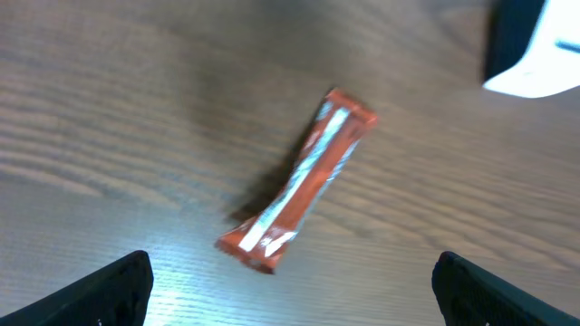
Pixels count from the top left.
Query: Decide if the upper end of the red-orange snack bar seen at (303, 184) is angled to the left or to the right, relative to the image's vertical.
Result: to the right
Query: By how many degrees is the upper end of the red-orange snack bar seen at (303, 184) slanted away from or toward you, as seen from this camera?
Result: 16° away from me
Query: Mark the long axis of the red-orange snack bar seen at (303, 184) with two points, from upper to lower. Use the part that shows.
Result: (357, 101) and (249, 269)
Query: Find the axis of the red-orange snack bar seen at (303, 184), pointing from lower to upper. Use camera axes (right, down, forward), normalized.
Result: (0.54, -0.80, 0.28)
